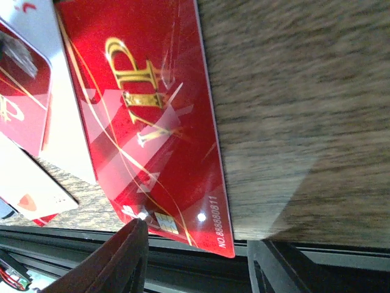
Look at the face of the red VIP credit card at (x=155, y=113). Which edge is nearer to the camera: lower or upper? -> upper
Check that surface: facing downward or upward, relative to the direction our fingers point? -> down
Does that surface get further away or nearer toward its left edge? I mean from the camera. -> further away
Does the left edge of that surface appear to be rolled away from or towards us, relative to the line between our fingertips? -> away
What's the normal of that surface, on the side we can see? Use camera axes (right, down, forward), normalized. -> x=-0.40, y=0.58, z=-0.71
